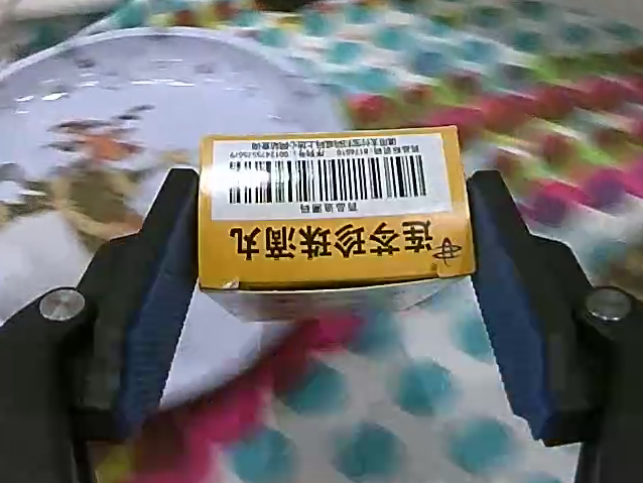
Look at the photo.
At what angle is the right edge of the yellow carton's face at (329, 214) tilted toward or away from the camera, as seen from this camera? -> toward the camera by 2°
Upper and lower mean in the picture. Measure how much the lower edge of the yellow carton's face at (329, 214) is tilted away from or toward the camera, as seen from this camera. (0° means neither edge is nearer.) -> toward the camera by 21°
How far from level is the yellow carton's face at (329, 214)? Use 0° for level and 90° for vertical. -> 18°
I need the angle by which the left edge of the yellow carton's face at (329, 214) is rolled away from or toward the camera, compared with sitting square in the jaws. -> away from the camera by 2°
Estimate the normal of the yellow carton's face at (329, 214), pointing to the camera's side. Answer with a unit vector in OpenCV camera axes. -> (-0.04, -0.32, -0.95)
